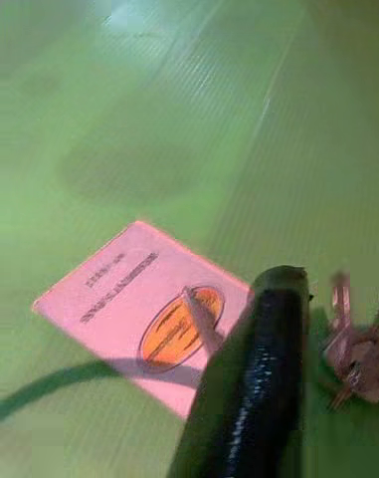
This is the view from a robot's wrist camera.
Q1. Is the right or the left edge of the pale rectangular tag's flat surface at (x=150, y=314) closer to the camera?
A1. right

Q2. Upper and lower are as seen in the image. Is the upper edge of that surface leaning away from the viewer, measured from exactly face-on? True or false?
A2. true

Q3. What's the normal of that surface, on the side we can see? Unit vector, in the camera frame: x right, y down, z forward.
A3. x=-0.12, y=-0.57, z=-0.81

